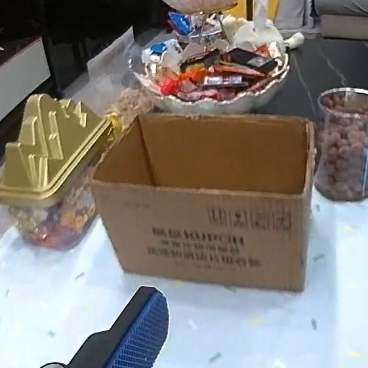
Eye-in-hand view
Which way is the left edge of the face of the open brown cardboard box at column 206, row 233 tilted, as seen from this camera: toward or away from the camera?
away from the camera

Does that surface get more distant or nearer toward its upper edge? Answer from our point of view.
nearer

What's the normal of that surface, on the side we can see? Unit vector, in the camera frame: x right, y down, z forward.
(-0.31, 0.63, -0.71)

